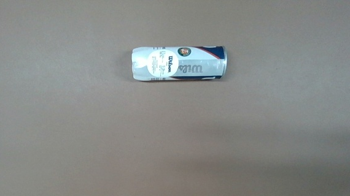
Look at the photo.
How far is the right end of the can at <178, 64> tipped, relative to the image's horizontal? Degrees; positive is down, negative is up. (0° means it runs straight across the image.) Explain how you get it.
Ends: right <226, 63>; left <132, 65>
Result: -1
